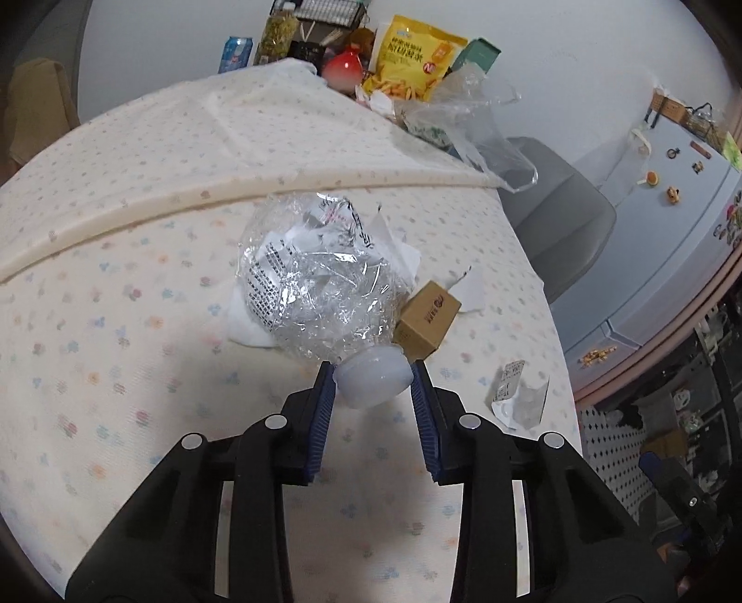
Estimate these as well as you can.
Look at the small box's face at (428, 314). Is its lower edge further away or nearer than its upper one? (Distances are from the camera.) Nearer.
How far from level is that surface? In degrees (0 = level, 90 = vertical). 2 deg.
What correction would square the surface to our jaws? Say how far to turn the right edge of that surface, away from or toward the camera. Turn it toward the camera by 22 deg.
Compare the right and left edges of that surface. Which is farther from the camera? Right.
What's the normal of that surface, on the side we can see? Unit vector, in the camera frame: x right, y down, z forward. (0.39, -0.57, -0.72)
